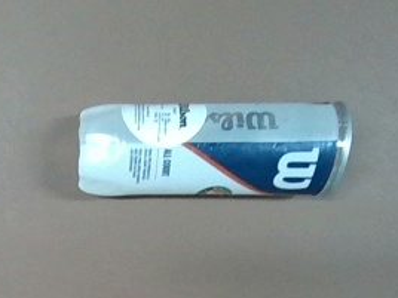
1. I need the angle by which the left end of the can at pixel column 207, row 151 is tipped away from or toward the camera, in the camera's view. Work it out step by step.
Ends: left column 79, row 154; right column 350, row 148
Axis, right to left (right, down, forward): (-0.98, -0.02, -0.18)
Result: 11 degrees toward
